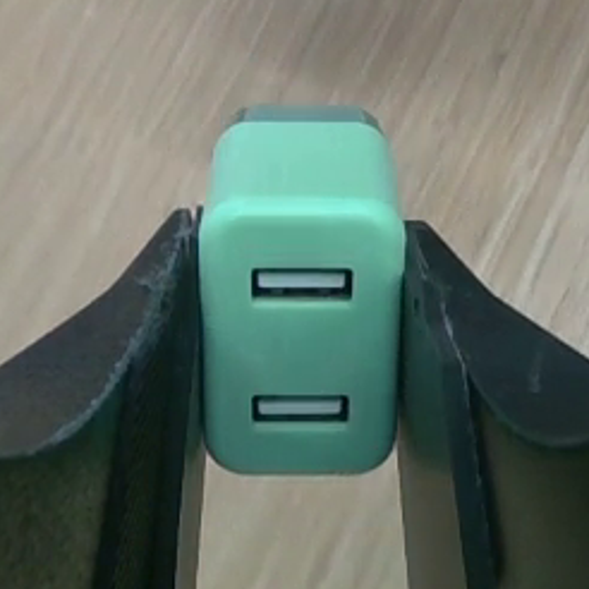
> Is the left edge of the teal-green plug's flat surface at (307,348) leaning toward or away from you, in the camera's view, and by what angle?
2 degrees toward.
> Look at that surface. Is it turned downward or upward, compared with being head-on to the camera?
Down.
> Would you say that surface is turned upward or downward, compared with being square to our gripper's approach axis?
Up.
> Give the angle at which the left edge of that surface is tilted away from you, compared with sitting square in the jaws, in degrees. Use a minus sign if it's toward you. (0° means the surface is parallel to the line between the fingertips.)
-2
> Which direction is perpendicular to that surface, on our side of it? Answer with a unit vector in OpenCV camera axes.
x=0.02, y=0.41, z=-0.91
